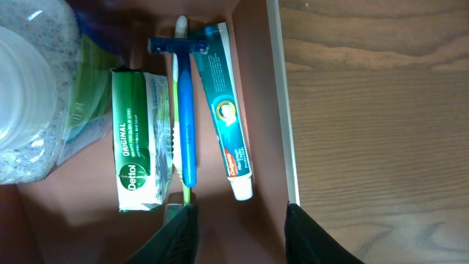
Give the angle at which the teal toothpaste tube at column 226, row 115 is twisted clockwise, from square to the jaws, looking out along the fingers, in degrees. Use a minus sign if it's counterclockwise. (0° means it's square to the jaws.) -14
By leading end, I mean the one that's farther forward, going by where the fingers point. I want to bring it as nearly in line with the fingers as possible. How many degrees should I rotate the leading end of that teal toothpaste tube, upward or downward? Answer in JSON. {"turn": "down", "degrees": 66}
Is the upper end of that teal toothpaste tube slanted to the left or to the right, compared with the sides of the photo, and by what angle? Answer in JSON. {"direction": "left", "degrees": 12}
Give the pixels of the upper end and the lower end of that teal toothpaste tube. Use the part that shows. column 207, row 25 and column 244, row 200
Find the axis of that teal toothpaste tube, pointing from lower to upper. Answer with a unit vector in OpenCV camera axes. (-0.21, -0.98, -0.04)
